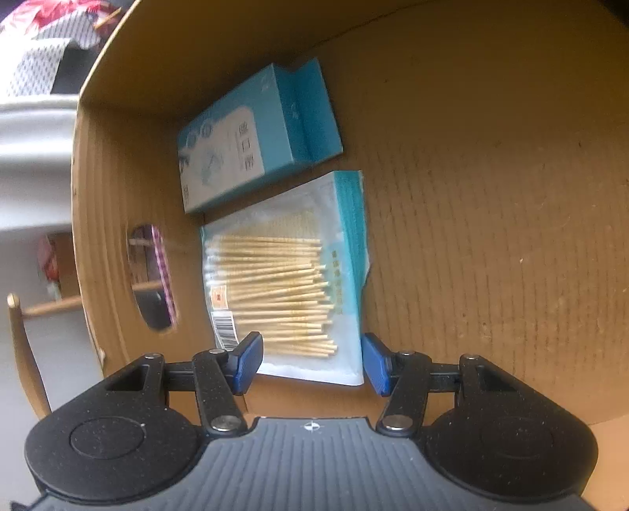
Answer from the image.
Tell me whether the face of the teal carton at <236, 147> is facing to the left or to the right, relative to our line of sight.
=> Left.
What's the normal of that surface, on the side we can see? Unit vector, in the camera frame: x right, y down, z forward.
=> (-0.51, 0.16, -0.85)
